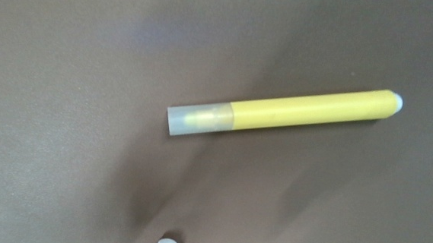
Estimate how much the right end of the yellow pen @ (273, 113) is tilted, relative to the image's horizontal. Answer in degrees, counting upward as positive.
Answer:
5
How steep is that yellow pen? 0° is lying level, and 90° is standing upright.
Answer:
0 deg.
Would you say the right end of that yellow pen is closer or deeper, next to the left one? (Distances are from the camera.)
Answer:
Deeper.
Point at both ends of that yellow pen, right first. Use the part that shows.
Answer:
(402, 102) and (168, 122)
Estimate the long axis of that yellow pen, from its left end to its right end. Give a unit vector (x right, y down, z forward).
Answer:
(0.99, -0.08, 0.14)
